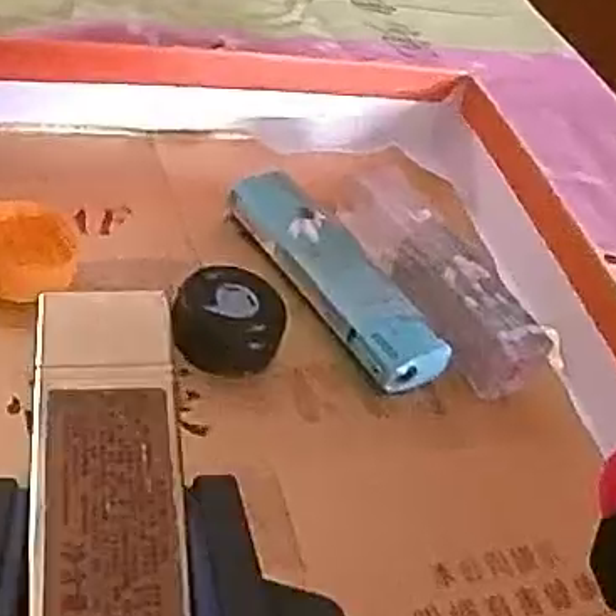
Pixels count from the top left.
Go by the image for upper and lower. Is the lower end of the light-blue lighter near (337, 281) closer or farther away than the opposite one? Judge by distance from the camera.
Closer.
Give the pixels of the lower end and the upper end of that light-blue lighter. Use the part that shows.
(429, 386) and (244, 177)
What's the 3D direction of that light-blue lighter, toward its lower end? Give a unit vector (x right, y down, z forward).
[0.57, 0.67, -0.48]
